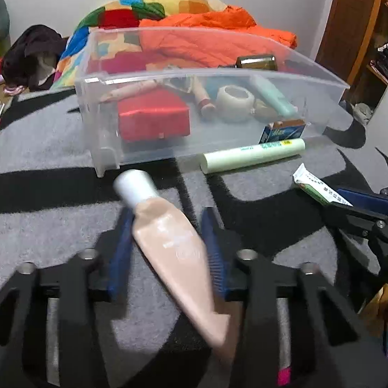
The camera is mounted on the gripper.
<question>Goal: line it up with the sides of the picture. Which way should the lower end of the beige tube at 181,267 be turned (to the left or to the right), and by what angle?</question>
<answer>Turn it left by 31 degrees</answer>
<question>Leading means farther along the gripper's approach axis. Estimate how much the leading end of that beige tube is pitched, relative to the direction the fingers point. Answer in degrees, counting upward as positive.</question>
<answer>32</answer>
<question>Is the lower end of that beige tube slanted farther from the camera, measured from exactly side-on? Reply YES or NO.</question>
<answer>NO</answer>
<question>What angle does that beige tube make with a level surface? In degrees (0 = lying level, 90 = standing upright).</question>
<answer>0 degrees</answer>
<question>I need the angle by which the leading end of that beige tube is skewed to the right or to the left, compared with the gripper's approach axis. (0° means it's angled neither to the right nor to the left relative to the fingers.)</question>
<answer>Left by 31 degrees</answer>
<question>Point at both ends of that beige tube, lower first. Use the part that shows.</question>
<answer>239,357 and 128,170</answer>
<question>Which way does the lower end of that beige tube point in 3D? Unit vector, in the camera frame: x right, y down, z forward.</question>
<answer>x=0.52, y=0.74, z=-0.43</answer>
